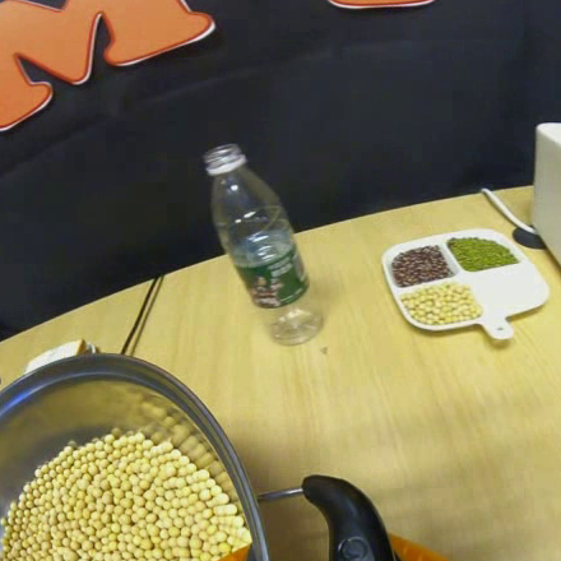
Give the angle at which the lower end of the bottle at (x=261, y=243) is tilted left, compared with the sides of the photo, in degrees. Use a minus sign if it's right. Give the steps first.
Ends: lower (x=302, y=342); upper (x=220, y=145)
Result: -23
